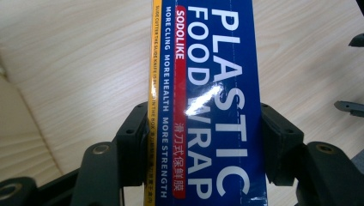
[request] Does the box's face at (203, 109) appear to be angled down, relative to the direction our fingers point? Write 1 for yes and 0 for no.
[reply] 0
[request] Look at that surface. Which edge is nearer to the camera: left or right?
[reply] The left edge
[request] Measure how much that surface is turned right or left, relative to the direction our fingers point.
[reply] Right by 6°
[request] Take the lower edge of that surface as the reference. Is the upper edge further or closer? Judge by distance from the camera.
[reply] Further
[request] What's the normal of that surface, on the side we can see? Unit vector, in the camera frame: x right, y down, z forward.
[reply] x=0.09, y=-0.22, z=-0.97
